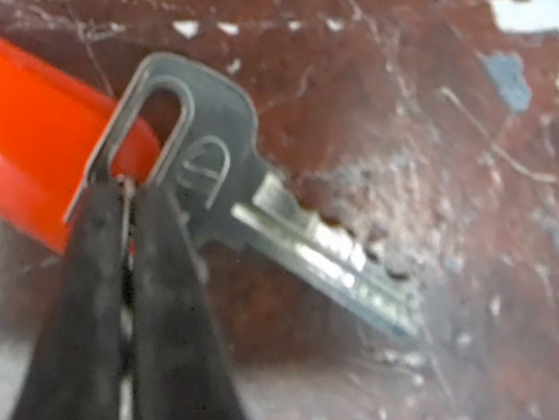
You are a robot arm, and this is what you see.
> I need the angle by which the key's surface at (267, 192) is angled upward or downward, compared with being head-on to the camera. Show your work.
Normal (right, down, forward): [0.29, 0.37, -0.88]
Result: 22 deg downward
